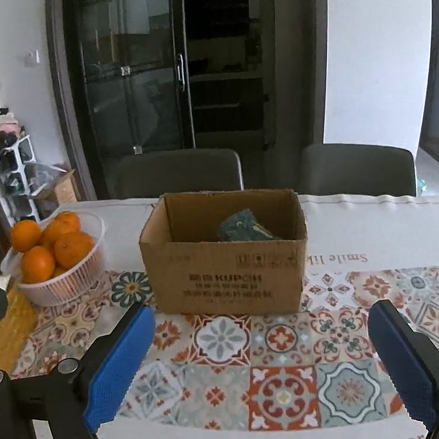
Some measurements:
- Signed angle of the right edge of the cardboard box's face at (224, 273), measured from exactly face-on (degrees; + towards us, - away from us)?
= 7
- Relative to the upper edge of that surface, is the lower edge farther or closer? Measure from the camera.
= Farther.
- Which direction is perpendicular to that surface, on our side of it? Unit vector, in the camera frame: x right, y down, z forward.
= [-0.11, 0.54, -0.83]
